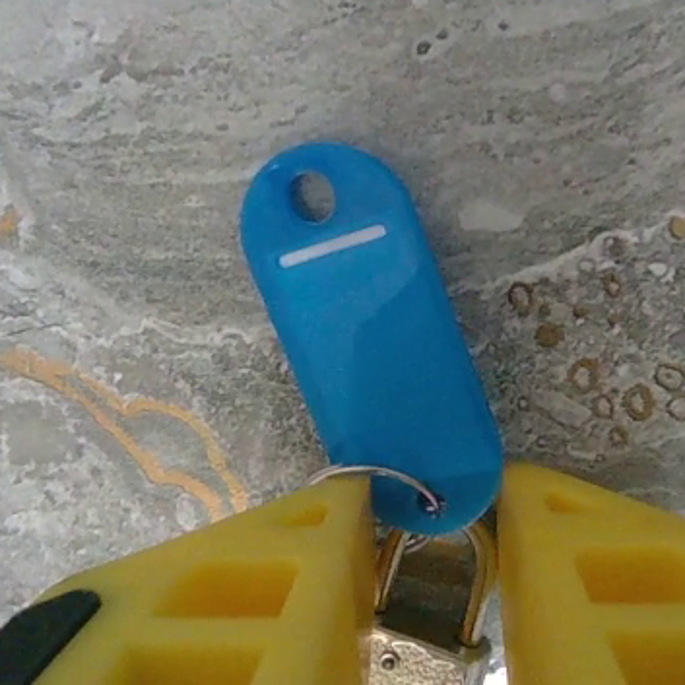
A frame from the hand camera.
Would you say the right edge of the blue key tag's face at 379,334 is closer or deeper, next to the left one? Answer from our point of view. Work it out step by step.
Normal (right, down, forward): [-0.22, 0.21, -0.95]
Result: Closer
